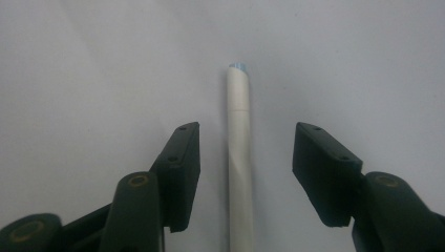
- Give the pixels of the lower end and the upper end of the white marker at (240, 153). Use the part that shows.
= (242, 251) and (238, 63)
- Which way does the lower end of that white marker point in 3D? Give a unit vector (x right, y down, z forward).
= [0.01, 1.00, -0.08]
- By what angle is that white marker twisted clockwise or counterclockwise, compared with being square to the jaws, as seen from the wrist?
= 1 degree counterclockwise
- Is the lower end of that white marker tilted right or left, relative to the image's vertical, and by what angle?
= 1 degree right
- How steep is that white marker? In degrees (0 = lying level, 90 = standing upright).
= 1 degree
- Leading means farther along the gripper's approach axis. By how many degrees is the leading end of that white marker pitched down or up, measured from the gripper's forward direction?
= 68 degrees up
